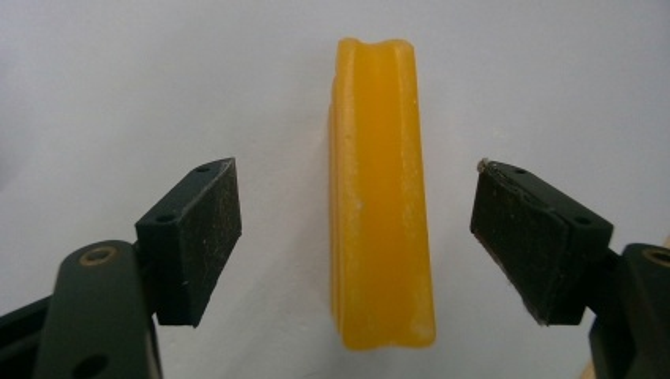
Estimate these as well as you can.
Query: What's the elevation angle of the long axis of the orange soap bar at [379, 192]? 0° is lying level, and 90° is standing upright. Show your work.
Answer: Ends: lower [382, 349]; upper [376, 37]
Axis, upper to lower (right, down, forward): (-0.01, 0.97, -0.22)
Up: (0.07, -0.20, -0.98)
Result: 1°
